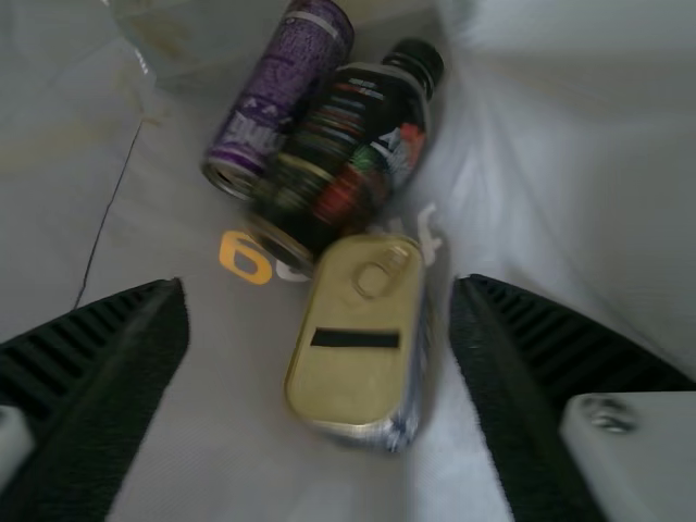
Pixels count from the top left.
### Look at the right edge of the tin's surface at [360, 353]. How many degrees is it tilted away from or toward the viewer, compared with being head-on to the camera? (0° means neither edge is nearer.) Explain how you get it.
Normal (right, down, forward): [-0.20, -0.42, -0.89]
Result: toward the viewer by 10 degrees

